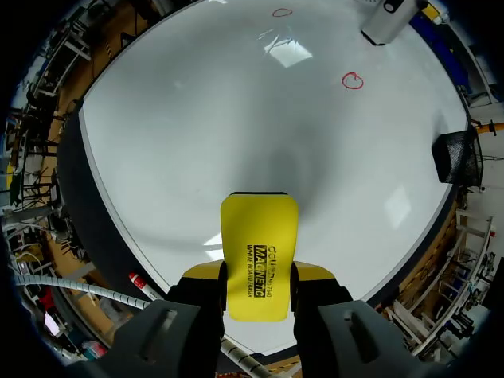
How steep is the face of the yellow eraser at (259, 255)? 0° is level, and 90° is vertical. 2°
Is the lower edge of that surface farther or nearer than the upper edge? farther
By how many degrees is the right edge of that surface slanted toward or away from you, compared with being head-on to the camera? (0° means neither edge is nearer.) toward me by 2°
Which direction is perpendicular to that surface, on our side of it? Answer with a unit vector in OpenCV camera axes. [-0.07, 0.07, -0.99]
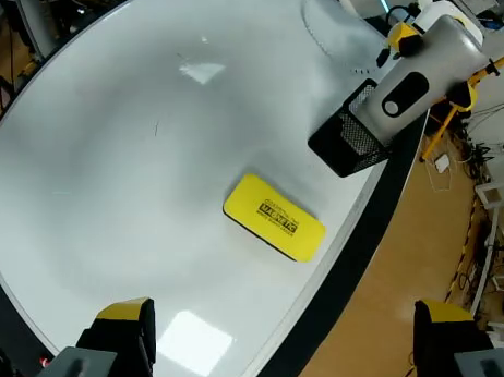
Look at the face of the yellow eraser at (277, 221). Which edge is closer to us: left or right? the left edge
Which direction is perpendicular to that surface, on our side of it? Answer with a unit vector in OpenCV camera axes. [0.16, -0.20, -0.97]
